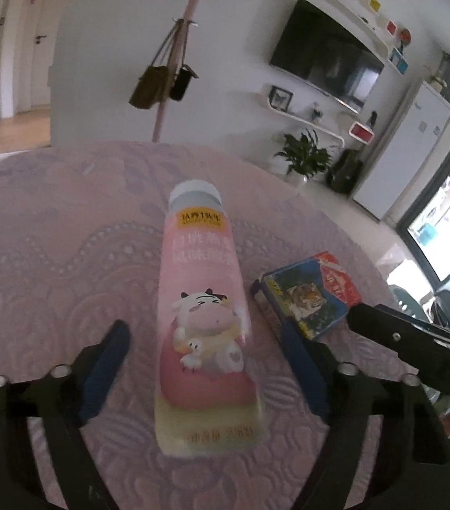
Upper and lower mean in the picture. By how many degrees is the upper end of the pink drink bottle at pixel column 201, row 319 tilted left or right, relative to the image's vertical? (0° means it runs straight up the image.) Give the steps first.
Ends: upper column 195, row 180; lower column 208, row 456
Result: 3° left
